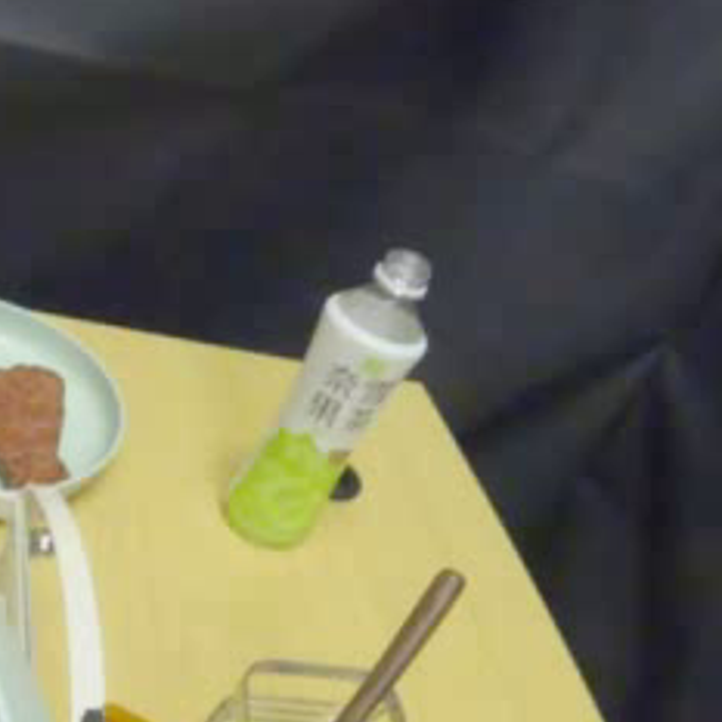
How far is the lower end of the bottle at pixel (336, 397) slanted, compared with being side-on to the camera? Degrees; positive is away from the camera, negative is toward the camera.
27

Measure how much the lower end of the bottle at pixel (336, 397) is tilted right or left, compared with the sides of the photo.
left by 29 degrees

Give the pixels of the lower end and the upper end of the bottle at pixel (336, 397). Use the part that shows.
(253, 540) and (413, 251)

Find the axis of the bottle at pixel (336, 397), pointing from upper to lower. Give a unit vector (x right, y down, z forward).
[-0.40, 0.83, 0.39]

